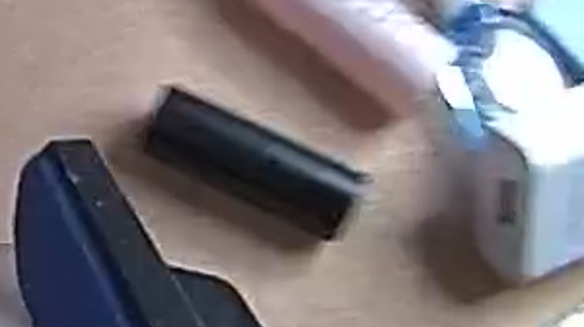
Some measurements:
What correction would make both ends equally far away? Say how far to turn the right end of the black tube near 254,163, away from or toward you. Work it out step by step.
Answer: Ends: right 356,211; left 152,115
Axis, left to right (right, down, forward): [0.90, 0.43, 0.10]
Result: turn it toward me by 4°
